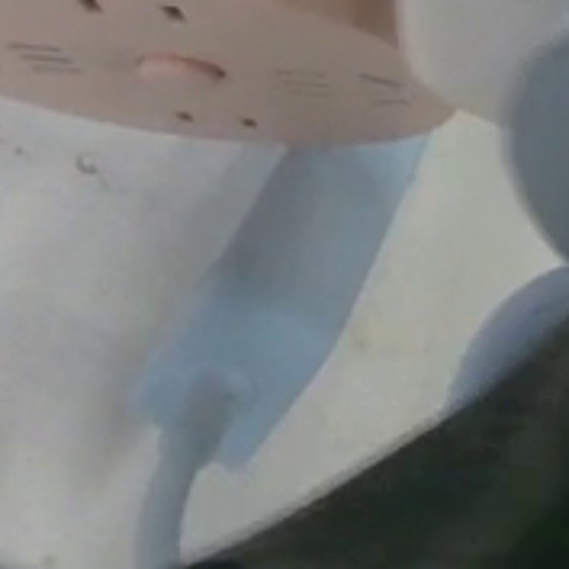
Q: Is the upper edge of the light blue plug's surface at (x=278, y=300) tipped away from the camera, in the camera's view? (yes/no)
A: Yes.
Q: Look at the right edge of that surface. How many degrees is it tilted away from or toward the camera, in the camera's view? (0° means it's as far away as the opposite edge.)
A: 23° away from the camera.
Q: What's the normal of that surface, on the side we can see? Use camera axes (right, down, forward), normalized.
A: [0.36, -0.37, -0.85]
